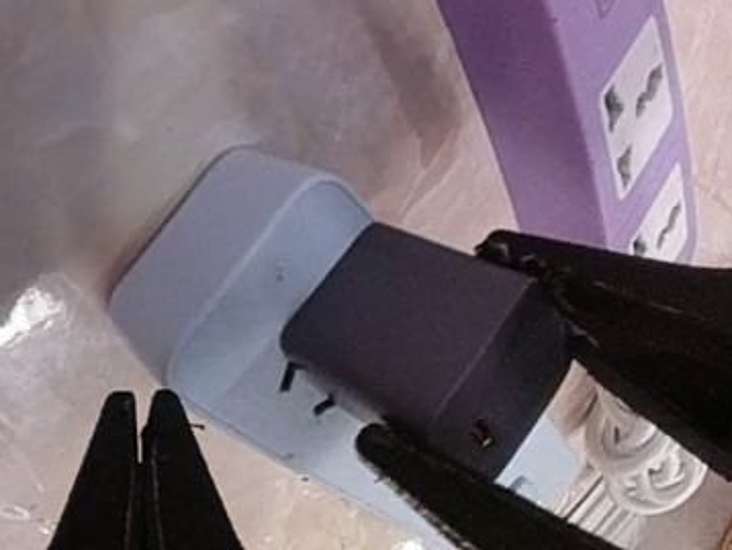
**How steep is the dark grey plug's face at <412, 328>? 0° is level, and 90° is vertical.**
90 degrees

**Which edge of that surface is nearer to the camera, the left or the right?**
right

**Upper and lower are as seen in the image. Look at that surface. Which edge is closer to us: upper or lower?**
lower

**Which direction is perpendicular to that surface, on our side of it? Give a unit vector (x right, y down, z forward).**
x=-0.45, y=-0.53, z=-0.72

